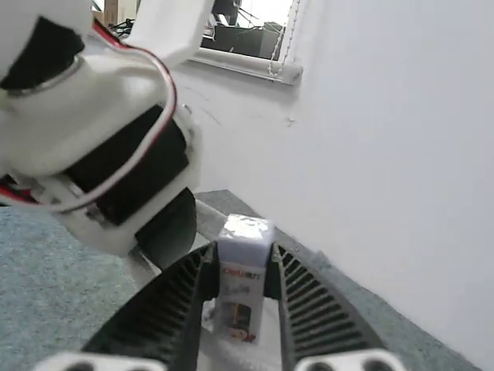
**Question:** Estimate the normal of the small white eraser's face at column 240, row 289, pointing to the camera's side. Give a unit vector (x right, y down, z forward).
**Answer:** x=-0.09, y=0.33, z=-0.94

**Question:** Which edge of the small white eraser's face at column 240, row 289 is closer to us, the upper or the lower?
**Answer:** the upper edge

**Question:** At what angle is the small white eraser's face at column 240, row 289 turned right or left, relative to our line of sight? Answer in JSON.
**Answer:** {"direction": "left", "degrees": 7}

